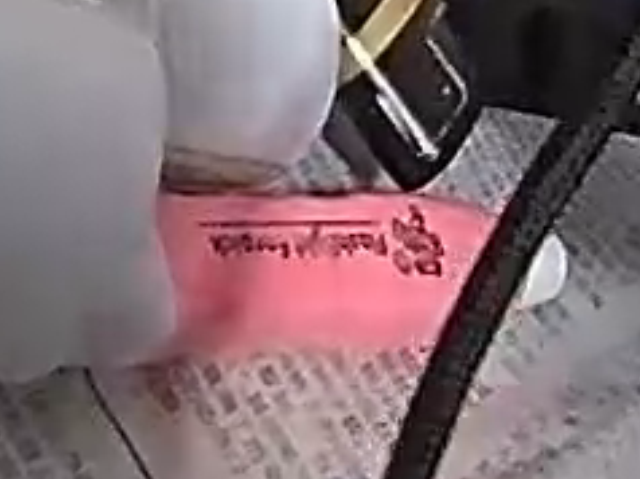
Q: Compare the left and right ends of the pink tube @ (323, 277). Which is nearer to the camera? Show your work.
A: Ends: right (492, 273); left (153, 279)
Axis, left to right (right, down, forward): [0.69, 0.01, 0.72]
Result: Left
